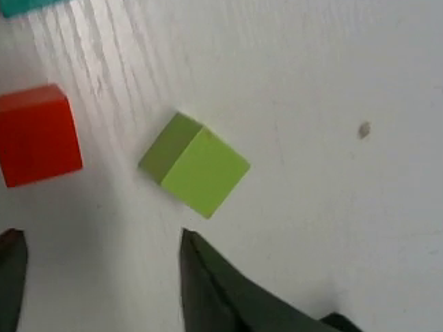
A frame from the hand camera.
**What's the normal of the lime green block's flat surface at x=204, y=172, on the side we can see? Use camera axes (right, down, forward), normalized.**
x=0.38, y=0.28, z=-0.88

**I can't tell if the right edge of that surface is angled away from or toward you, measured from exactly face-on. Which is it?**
away

